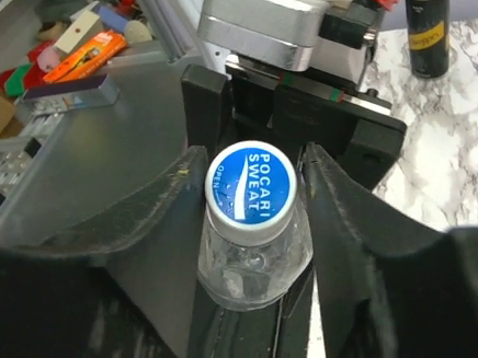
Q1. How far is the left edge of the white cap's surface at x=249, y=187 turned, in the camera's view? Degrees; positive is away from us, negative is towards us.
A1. 1

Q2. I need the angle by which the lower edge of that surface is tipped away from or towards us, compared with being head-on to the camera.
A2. towards by 14 degrees

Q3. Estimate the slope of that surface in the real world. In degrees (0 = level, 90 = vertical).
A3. 28 degrees

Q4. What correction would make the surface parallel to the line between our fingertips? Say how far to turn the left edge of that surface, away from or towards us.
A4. turn it away from us by 2 degrees

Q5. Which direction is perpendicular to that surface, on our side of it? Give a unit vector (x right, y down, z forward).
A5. x=-0.04, y=-0.26, z=-0.97

